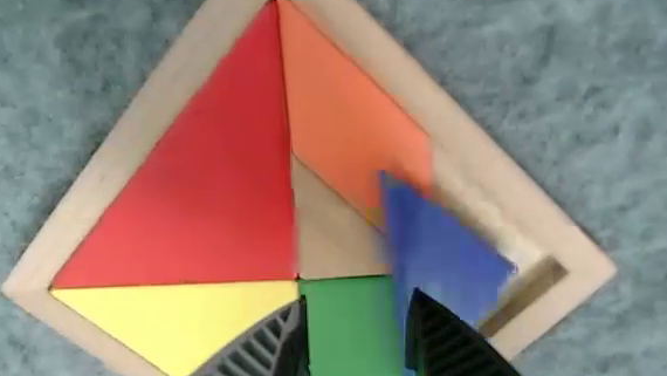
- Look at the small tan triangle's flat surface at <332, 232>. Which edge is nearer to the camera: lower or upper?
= The upper edge.
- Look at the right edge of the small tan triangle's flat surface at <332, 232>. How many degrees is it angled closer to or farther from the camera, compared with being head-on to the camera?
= 4° closer to the camera.
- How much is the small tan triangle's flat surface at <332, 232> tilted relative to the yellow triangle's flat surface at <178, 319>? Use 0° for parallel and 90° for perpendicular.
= 1°.
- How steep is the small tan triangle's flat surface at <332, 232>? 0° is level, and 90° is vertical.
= 1°.
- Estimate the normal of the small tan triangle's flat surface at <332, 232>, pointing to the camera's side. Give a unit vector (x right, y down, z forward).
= (-0.07, 0.27, -0.96)
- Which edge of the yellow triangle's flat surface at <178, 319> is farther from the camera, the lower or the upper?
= The lower edge.
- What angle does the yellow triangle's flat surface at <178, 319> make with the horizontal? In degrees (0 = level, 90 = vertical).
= 1°.
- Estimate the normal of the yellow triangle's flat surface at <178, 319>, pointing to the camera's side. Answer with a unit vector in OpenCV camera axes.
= (-0.07, 0.29, -0.95)
